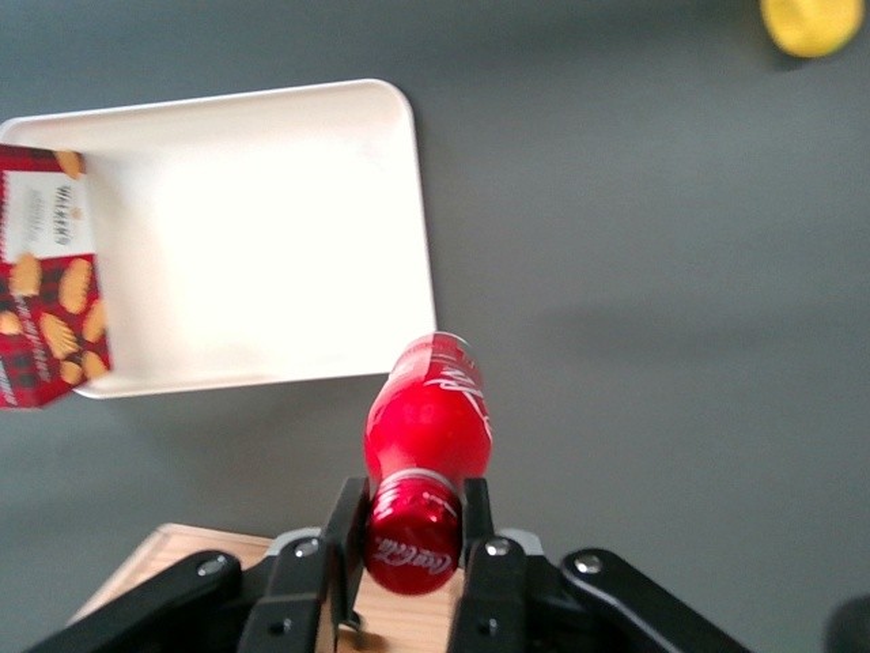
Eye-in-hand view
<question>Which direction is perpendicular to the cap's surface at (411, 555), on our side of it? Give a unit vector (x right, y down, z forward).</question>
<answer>[-0.06, 0.15, -0.99]</answer>
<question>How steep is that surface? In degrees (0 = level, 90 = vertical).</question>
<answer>6°</answer>
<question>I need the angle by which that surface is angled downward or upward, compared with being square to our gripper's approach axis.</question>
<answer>2° downward</answer>
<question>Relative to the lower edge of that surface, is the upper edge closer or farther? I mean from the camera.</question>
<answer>closer</answer>
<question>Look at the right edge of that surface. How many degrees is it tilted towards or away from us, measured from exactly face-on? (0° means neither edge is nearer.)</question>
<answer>7° towards us</answer>
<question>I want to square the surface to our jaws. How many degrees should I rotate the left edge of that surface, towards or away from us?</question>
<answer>turn it 3° towards us</answer>
